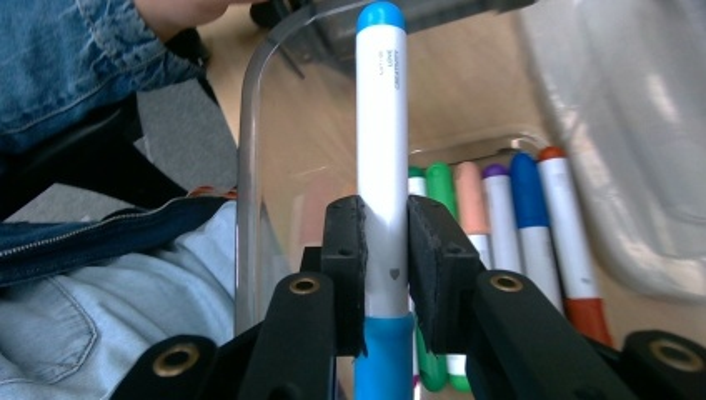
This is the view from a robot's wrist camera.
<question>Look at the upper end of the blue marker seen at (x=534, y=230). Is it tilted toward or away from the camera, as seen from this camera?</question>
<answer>away</answer>
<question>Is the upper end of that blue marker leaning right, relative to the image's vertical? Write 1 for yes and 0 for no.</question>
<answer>0</answer>
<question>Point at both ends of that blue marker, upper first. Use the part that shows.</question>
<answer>(x=520, y=153) and (x=550, y=311)</answer>
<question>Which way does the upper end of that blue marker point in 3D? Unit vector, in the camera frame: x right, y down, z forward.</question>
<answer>[-0.05, -0.96, 0.29]</answer>
